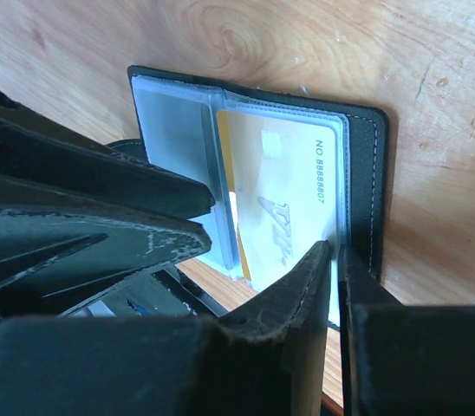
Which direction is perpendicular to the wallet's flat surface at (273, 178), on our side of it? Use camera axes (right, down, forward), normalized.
[-0.73, 0.36, -0.58]
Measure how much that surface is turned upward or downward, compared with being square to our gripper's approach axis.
Upward by 25 degrees.
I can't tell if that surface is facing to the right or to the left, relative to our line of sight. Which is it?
To the left.
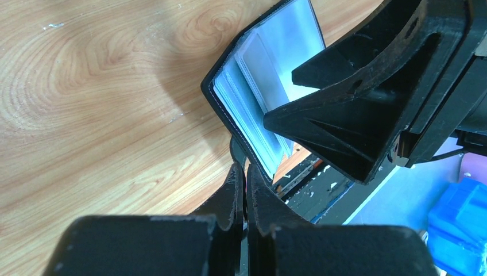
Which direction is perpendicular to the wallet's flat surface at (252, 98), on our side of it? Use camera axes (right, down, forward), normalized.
[0.78, -0.06, -0.62]
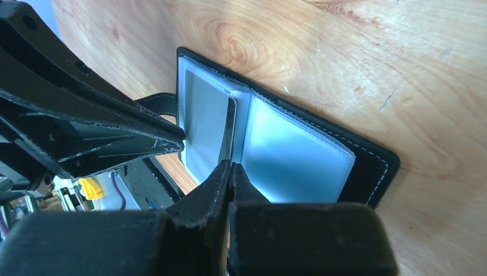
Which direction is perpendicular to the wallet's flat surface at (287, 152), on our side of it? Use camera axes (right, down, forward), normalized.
[-0.73, 0.24, -0.65]
